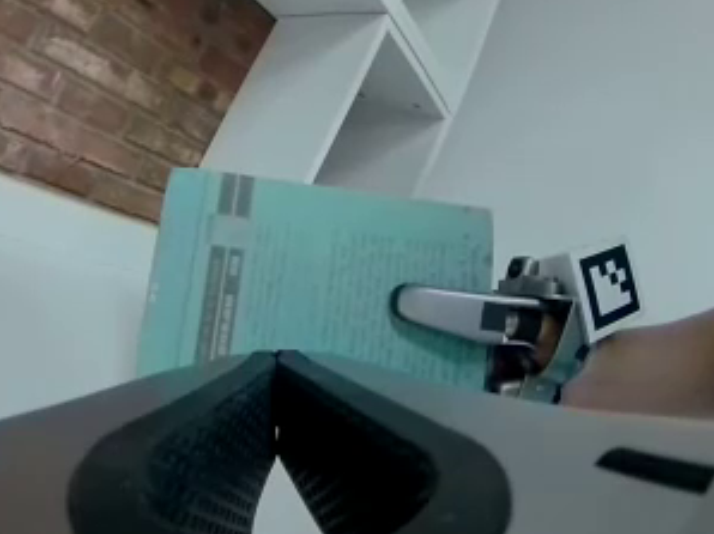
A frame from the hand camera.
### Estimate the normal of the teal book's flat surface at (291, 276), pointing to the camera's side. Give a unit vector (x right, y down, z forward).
x=0.21, y=0.04, z=-0.98

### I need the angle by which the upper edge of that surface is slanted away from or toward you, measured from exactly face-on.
4 degrees toward me.

